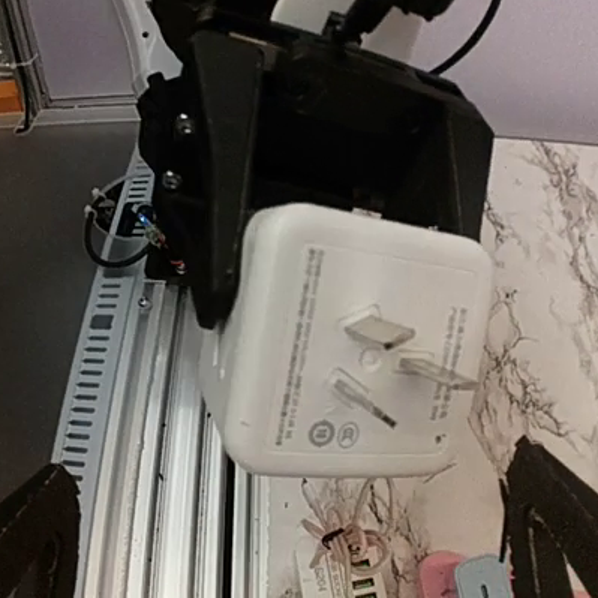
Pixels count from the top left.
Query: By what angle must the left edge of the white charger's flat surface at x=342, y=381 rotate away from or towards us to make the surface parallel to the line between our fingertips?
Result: Turn it 15° away from us.
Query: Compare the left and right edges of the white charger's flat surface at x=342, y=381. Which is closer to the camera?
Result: Left.
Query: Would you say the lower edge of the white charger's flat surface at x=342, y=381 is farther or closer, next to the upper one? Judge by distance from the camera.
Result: Farther.
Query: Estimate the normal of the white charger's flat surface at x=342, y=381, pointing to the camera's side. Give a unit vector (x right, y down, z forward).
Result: x=0.30, y=0.11, z=-0.95
